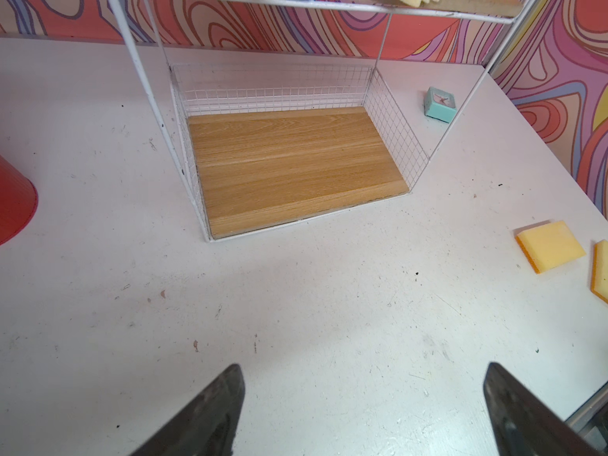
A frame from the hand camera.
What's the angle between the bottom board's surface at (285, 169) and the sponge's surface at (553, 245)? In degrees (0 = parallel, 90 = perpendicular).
3°
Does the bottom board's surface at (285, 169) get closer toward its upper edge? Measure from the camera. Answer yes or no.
No
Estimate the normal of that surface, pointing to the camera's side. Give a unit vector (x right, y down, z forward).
[0.08, -0.50, -0.86]
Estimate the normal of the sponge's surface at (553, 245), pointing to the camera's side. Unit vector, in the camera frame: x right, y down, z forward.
[0.05, -0.46, -0.89]
